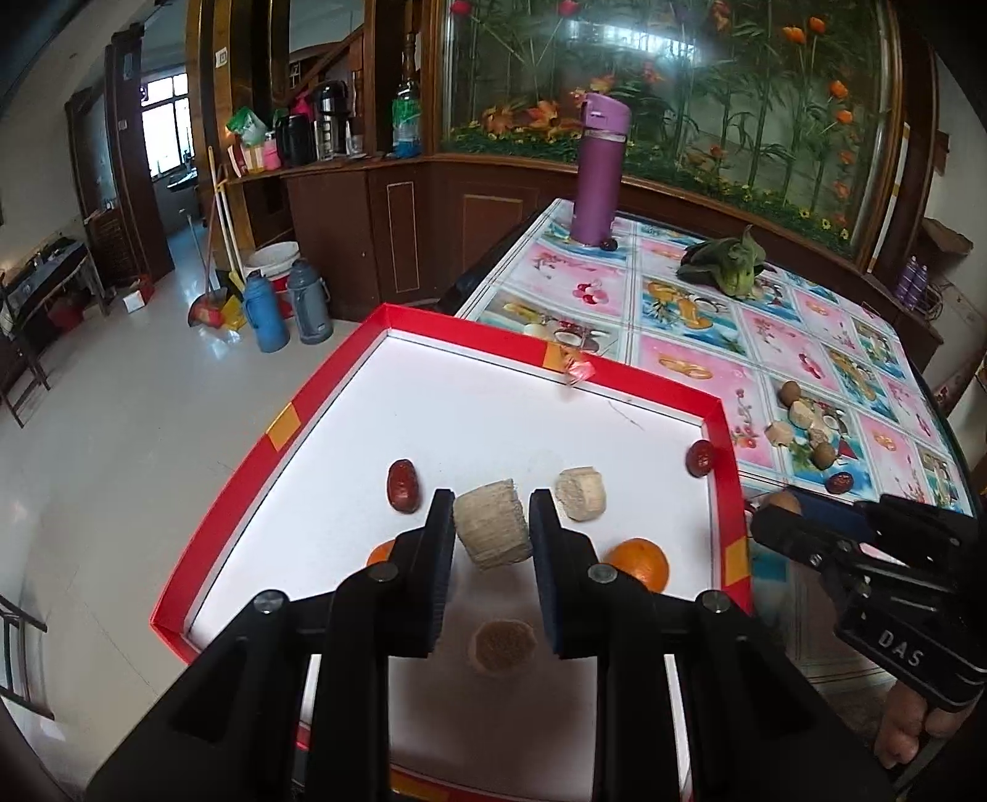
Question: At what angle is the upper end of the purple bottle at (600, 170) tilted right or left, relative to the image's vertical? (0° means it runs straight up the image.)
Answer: right by 8 deg

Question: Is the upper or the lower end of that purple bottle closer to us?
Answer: the upper end

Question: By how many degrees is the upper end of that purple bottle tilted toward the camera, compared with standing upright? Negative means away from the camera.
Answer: 2

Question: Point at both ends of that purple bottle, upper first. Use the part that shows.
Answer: (609, 94) and (588, 247)

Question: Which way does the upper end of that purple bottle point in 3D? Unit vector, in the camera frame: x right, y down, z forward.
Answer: [0.04, -0.70, -0.71]

